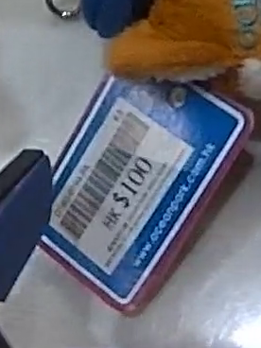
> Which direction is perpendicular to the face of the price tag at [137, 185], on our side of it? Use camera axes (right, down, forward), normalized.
[-0.40, 0.07, -0.91]
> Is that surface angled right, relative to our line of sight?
no
